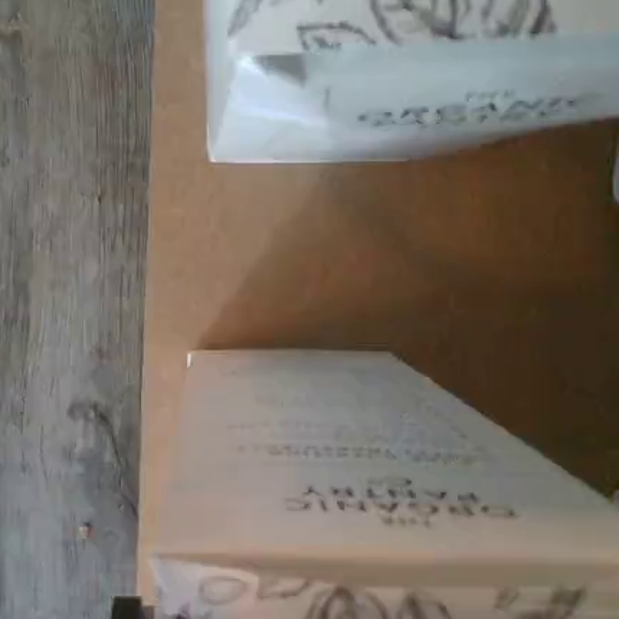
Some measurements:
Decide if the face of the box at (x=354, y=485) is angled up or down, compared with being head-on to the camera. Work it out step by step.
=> Normal (right, down, forward): (0.00, -1.00, -0.09)
Result: up
